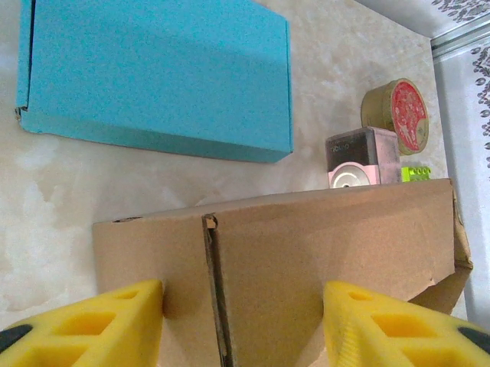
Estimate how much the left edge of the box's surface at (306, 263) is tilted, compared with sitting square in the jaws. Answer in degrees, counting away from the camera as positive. -36
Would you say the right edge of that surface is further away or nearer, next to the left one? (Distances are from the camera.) Further away
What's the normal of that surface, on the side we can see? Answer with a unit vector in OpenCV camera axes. (0.60, -0.09, -0.80)
